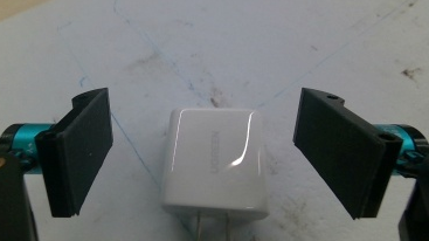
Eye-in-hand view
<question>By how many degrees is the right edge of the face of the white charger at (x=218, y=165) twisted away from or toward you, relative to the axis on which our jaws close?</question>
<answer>toward by 4 deg</answer>
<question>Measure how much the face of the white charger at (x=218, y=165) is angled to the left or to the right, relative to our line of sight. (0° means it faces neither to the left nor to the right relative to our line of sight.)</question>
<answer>right by 3 deg</answer>
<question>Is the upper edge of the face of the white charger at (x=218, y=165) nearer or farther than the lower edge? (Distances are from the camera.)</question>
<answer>farther</answer>
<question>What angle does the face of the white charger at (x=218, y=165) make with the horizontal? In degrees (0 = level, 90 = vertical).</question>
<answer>1 deg</answer>
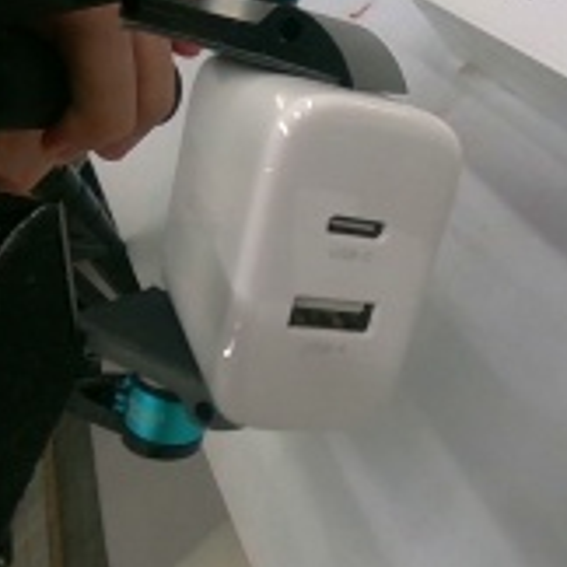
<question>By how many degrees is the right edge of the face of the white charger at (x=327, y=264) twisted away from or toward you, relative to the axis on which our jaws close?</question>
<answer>away by 11 deg</answer>
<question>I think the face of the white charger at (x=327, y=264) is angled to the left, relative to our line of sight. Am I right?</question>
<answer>no</answer>
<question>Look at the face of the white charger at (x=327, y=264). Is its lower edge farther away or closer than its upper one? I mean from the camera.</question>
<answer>farther away</answer>
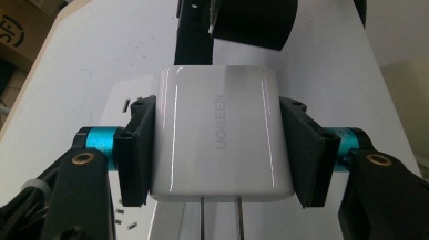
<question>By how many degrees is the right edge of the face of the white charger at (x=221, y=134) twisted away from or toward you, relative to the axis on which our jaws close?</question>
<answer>toward by 2 deg</answer>
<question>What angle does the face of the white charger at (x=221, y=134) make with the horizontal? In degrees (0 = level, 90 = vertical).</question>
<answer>30 deg</answer>
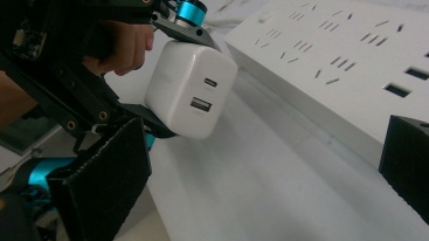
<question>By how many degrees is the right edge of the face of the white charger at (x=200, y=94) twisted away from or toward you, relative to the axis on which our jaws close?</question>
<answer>away by 26 deg</answer>
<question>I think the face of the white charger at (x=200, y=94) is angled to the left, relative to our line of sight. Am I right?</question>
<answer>no</answer>
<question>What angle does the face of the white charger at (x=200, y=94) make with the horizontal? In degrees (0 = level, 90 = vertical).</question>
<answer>81 deg</answer>
